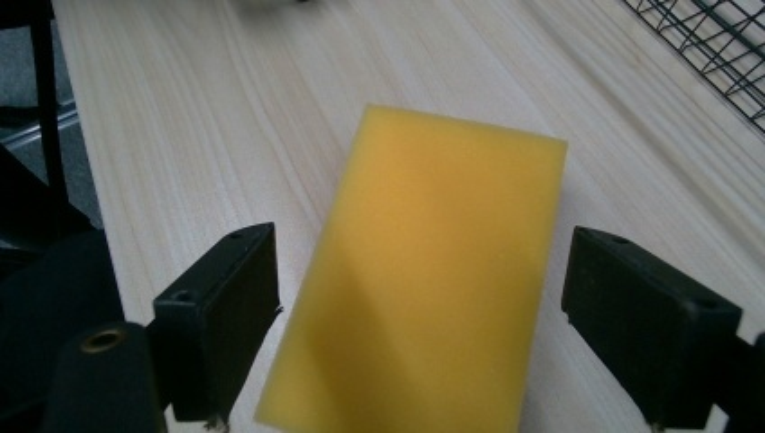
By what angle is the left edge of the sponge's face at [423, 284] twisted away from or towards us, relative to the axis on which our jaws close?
Away by 6 degrees.
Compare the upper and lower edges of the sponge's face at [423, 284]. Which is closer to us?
Lower.
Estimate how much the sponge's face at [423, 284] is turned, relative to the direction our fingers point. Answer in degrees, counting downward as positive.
-37
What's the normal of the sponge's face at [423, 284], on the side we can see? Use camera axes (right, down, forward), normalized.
[-0.10, -0.35, -0.93]
